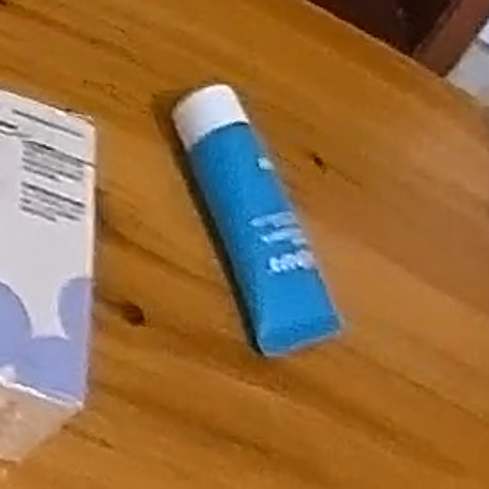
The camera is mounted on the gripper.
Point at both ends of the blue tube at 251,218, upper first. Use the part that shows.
196,89 and 299,350
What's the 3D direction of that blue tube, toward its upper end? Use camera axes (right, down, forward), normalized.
[-0.38, -0.91, 0.19]
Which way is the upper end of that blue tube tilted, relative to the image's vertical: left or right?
left
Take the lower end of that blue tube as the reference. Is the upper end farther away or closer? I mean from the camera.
farther away
